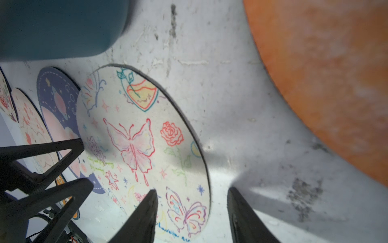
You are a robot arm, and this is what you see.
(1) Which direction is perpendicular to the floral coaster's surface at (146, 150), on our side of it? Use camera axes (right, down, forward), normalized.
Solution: x=-0.44, y=0.32, z=-0.84
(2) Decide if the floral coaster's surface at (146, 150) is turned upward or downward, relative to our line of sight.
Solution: Downward.
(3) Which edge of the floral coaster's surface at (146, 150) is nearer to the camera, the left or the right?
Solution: The right edge.
